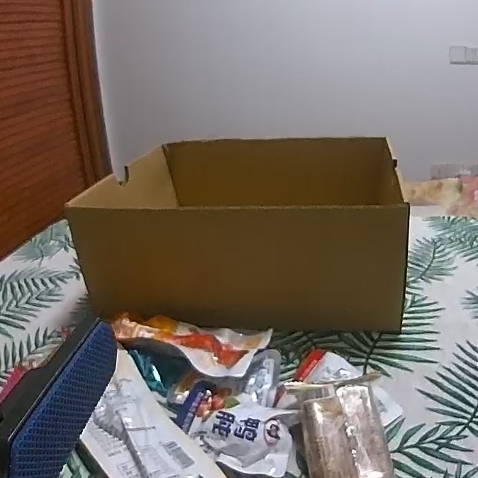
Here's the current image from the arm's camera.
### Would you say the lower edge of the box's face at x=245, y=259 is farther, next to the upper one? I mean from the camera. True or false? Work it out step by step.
Normal (right, down, forward): [-0.23, 0.48, -0.85]
Result: true

